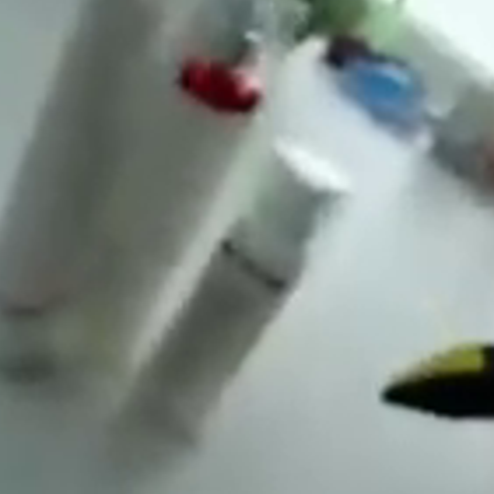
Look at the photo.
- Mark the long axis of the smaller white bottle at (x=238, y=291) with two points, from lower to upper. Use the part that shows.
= (x=153, y=422) and (x=317, y=158)
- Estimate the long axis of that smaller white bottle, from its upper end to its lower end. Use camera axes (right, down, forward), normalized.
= (-0.50, 0.80, 0.34)
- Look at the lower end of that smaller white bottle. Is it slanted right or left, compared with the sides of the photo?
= Left.
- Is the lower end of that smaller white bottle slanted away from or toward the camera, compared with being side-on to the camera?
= Away from the camera.
